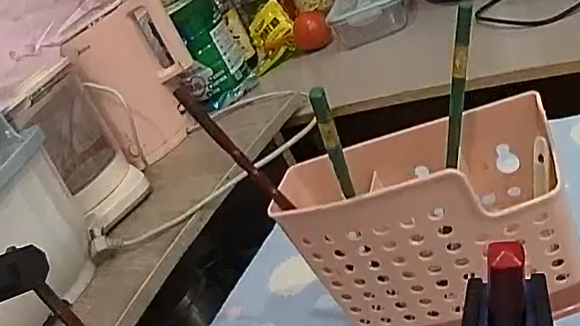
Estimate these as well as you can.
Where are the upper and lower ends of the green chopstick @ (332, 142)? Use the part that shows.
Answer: (314, 87) and (350, 198)
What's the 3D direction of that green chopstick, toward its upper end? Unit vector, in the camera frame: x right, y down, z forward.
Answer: [-0.27, -0.60, -0.76]
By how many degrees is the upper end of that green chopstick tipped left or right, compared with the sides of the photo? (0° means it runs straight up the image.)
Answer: Left by 18 deg
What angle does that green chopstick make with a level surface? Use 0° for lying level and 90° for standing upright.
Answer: 63 deg
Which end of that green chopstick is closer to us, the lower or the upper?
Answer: Upper
